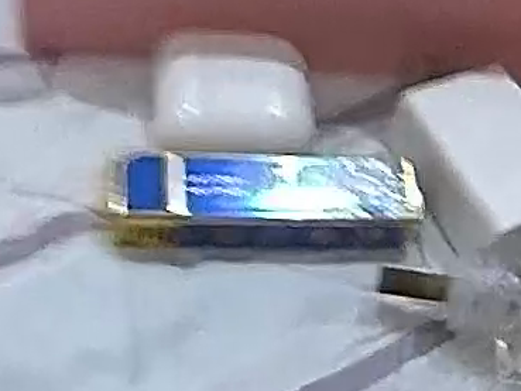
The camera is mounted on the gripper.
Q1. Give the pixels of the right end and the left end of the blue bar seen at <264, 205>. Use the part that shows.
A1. <422, 206> and <105, 201>

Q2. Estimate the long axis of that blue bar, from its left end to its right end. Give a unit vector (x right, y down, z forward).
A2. [0.98, 0.02, 0.21]

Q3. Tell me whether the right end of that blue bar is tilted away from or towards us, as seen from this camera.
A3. away from us

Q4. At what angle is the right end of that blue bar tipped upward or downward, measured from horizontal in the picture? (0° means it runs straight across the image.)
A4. 1° downward

